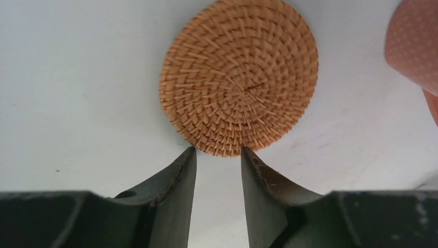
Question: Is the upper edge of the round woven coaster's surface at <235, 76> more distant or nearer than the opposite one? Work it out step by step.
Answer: Normal (right, down, forward): x=0.26, y=0.48, z=-0.84
Result: Nearer

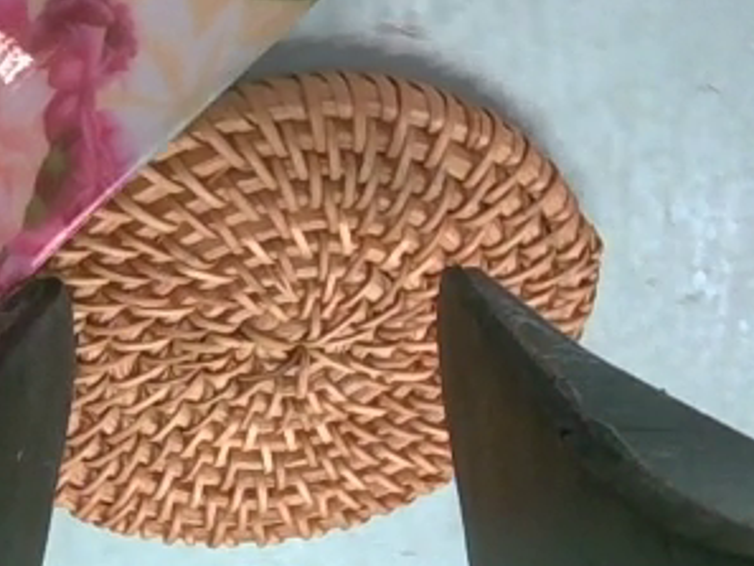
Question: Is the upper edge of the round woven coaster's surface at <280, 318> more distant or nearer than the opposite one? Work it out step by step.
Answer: Normal (right, down, forward): x=0.30, y=0.66, z=-0.69
Result: Nearer

